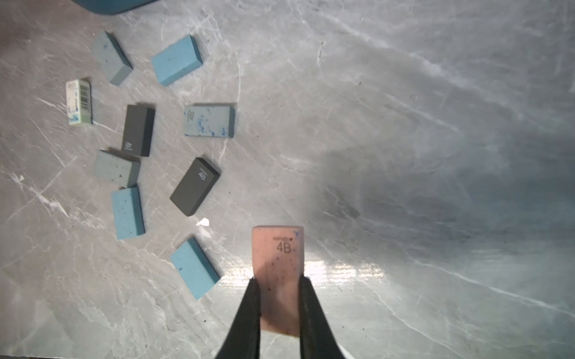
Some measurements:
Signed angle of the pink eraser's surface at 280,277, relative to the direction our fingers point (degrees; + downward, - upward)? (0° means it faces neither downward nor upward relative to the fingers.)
-34
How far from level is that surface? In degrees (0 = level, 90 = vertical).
7°
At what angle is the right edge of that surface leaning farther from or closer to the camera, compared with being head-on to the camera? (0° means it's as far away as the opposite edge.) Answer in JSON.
{"direction": "closer", "degrees": 14}
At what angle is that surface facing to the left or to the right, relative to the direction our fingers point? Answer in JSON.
{"direction": "left", "degrees": 15}
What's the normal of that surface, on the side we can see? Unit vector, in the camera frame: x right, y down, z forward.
[-0.20, -0.10, -0.97]
